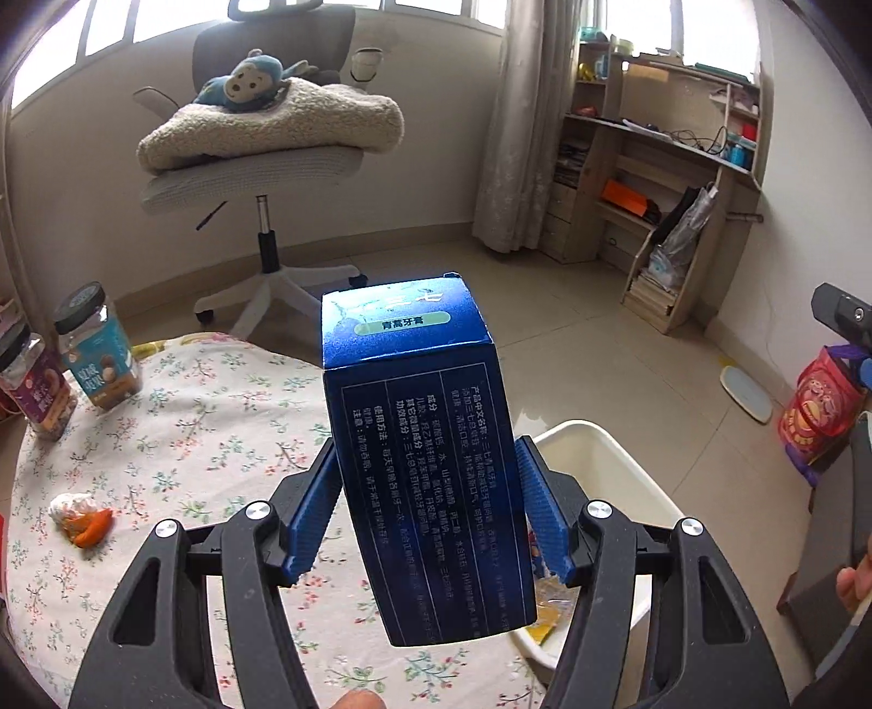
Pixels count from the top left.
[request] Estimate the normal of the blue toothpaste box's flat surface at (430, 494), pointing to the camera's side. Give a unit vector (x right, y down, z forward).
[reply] (0.09, -0.16, -0.98)
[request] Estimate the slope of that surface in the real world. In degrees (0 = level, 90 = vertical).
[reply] 41°
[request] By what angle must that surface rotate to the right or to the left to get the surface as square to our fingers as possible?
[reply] turn it to the left by 3°
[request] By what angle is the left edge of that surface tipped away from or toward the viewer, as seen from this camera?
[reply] toward the viewer by 4°
